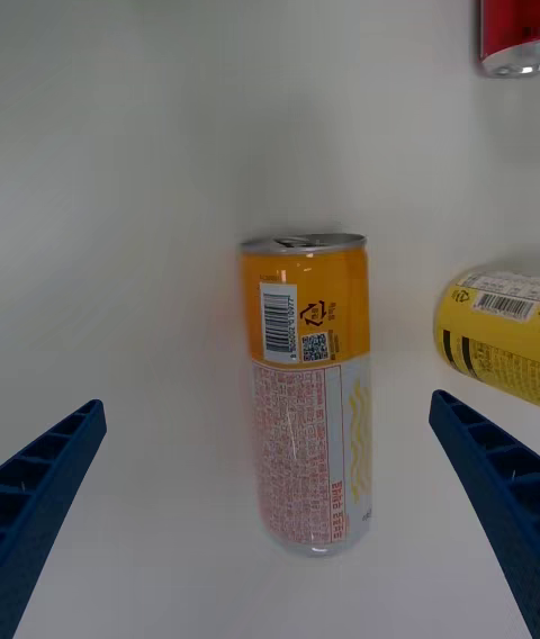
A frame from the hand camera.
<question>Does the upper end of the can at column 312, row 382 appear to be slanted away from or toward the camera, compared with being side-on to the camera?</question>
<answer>toward</answer>
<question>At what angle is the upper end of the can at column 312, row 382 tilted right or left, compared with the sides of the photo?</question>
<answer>0°</answer>
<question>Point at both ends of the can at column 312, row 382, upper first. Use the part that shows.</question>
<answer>column 312, row 234 and column 311, row 554</answer>
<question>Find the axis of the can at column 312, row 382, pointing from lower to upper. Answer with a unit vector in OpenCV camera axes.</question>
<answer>x=-0.02, y=-0.96, z=-0.28</answer>
